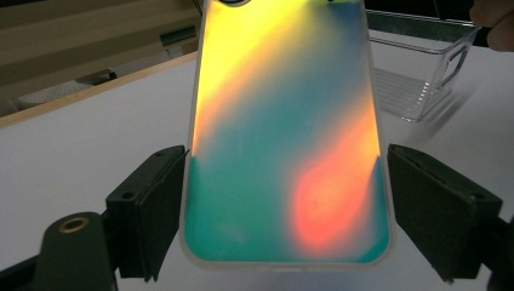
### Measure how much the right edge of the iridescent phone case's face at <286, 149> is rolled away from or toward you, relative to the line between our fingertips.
toward by 2 deg

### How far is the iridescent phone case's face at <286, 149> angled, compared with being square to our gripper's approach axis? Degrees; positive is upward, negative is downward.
34

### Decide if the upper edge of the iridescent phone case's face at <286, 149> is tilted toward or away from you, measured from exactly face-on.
away

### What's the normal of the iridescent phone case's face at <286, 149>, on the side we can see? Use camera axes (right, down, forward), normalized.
[-0.03, -0.28, -0.96]

